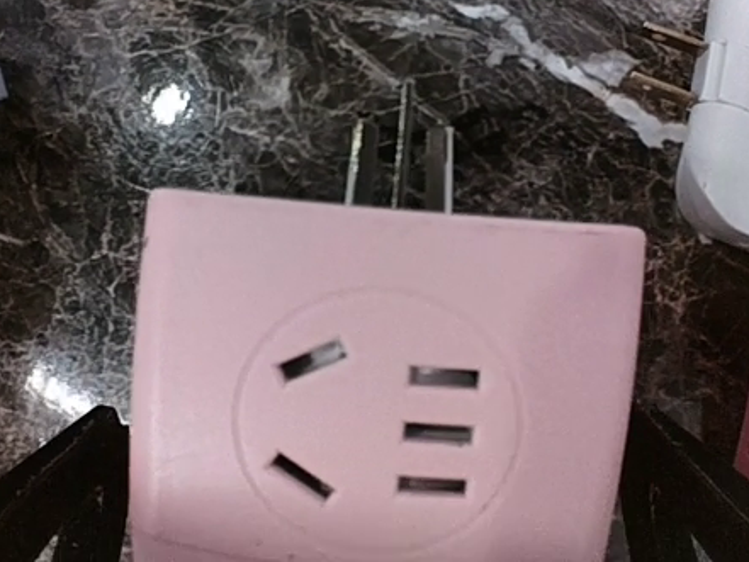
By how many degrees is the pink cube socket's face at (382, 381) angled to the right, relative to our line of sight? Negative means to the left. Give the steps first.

Normal (right, down, forward): x=0.01, y=0.06, z=-1.00
Result: 1

